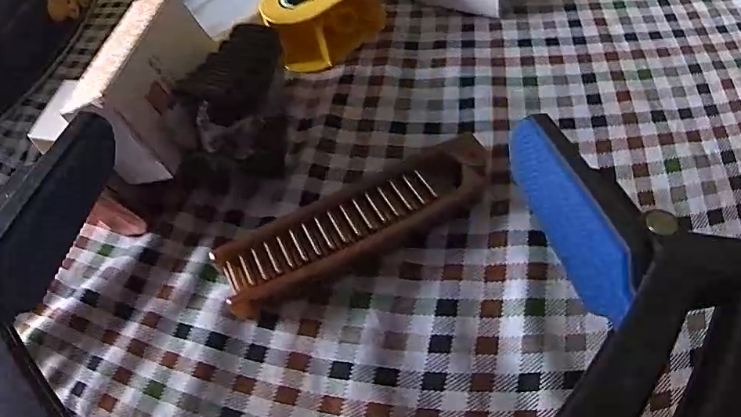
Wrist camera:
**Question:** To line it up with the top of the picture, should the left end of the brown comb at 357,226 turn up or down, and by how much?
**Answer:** Turn it 26 deg up

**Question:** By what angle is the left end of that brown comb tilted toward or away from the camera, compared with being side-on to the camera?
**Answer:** 6 deg toward the camera

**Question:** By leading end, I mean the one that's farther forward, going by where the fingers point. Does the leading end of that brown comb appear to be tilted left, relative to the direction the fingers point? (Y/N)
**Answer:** N

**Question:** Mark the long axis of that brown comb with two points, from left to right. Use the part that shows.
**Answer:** 217,286 and 491,151

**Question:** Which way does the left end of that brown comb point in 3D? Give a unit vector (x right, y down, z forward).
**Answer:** (-0.88, 0.46, -0.14)

